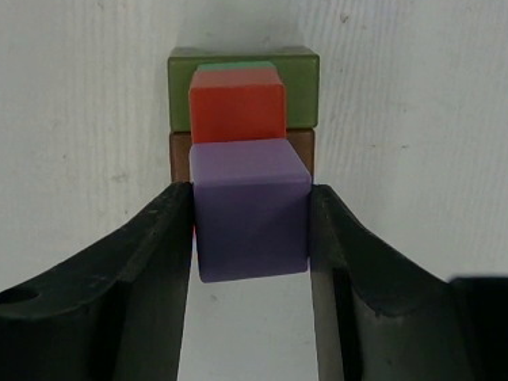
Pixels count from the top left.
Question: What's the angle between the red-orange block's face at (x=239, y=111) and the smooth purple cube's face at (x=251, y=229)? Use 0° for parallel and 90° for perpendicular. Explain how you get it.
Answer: Normal (right, down, forward): [0.03, 0.32, -0.95]
Other normal: [0.09, 0.41, -0.91]
Result: 7°

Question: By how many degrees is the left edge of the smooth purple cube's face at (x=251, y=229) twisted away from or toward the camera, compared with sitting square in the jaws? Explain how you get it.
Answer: Normal (right, down, forward): [0.09, 0.41, -0.91]
Line between the fingertips: [1.00, 0.01, -0.02]
Result: 7° toward

